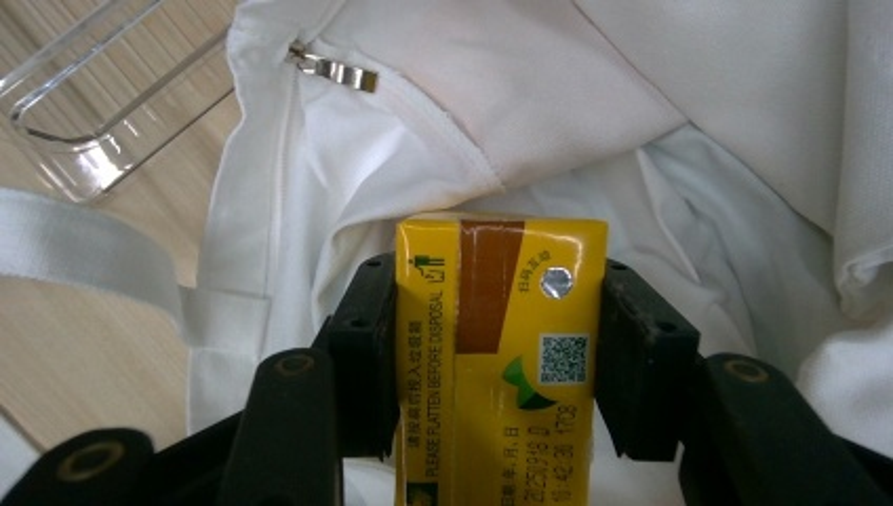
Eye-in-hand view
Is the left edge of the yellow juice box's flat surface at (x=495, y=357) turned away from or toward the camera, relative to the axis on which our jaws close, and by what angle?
0°.
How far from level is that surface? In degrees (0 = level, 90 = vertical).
9°.
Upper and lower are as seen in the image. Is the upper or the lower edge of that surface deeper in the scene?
Lower.
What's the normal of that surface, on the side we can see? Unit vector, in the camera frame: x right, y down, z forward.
[0.01, 0.16, -0.99]
